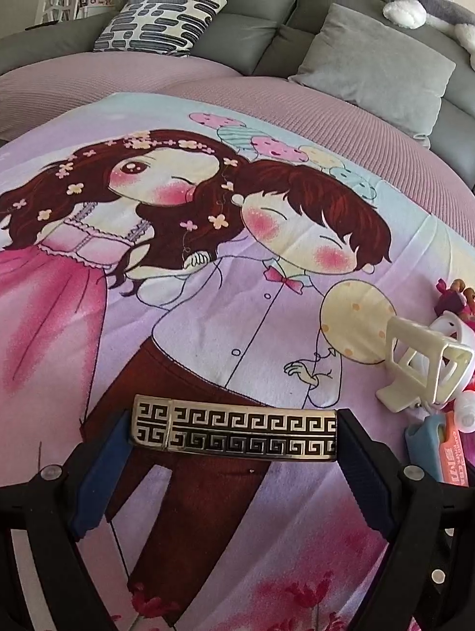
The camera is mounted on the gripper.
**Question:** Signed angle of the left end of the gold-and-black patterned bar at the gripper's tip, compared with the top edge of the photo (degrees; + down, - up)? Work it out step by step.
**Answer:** Ends: left <131, 418>; right <337, 438>
Result: -6

